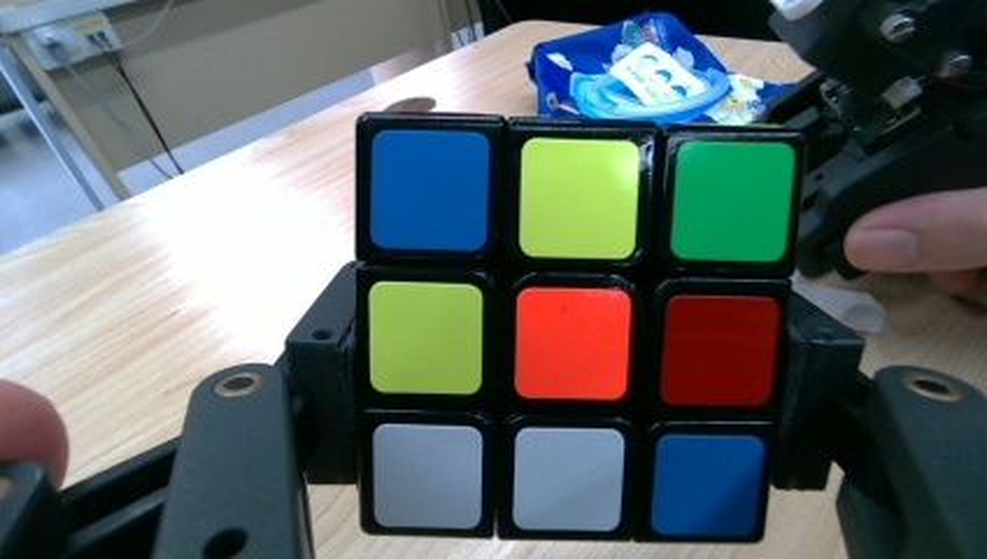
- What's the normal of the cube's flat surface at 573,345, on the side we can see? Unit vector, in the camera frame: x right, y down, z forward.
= x=-0.06, y=0.15, z=-0.99
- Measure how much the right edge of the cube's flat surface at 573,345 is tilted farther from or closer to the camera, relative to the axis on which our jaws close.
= Closer to the camera by 4 degrees.
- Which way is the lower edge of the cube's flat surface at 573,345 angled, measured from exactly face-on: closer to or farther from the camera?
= Farther from the camera.
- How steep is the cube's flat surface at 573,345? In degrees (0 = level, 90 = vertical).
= 58 degrees.
